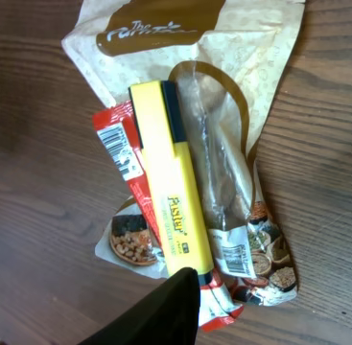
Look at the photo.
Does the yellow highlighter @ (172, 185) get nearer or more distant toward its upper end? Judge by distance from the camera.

nearer

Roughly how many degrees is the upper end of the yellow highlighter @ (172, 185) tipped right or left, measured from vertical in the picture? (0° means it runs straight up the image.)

left by 11°

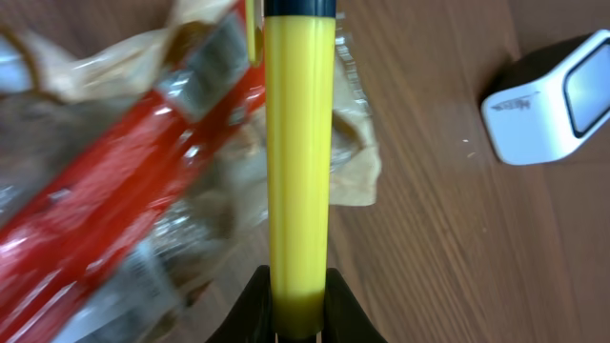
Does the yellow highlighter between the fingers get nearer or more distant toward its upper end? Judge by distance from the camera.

nearer

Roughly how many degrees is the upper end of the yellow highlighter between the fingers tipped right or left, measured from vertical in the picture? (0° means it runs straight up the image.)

0°

